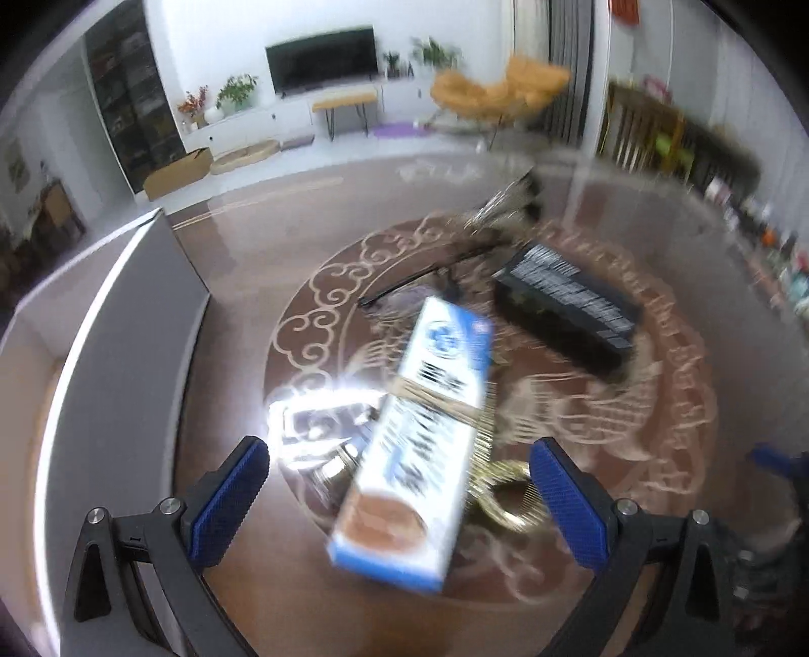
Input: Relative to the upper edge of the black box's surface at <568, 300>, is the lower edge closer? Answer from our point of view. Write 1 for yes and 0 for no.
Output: 1
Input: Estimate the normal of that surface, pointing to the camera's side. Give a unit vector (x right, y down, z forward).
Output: x=-0.08, y=-0.61, z=-0.79
